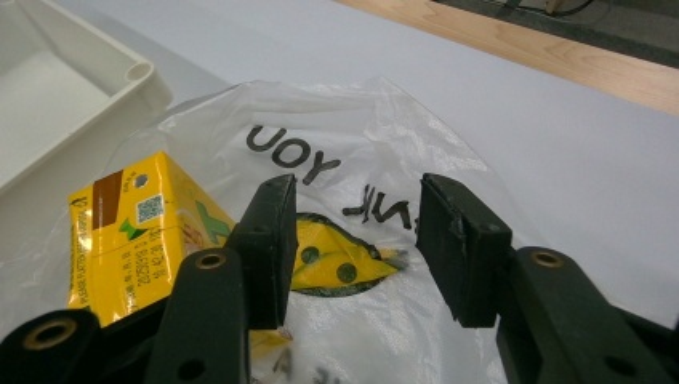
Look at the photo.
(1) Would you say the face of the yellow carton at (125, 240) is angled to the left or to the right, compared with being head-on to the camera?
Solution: left
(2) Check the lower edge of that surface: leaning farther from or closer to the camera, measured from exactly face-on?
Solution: closer
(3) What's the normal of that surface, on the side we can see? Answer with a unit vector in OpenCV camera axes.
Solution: [-0.17, -0.51, -0.84]
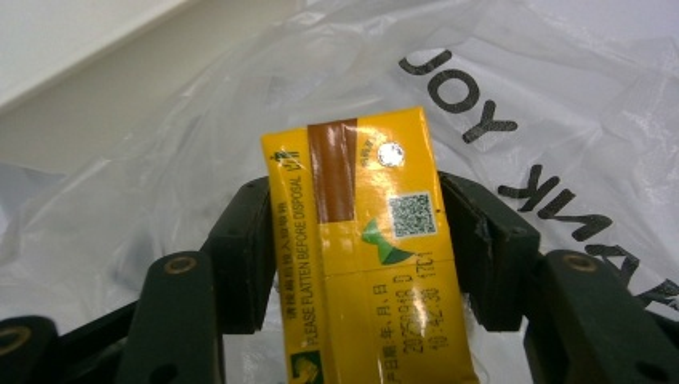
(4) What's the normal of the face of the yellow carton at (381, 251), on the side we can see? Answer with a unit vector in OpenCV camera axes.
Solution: [-0.03, -0.17, -0.98]
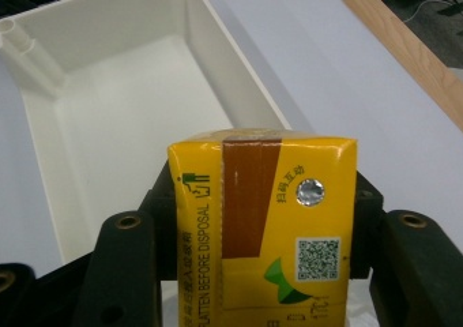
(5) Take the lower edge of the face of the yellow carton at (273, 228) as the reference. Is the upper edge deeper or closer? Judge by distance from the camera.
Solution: closer
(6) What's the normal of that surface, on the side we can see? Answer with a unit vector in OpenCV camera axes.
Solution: [-0.03, 0.13, -0.99]
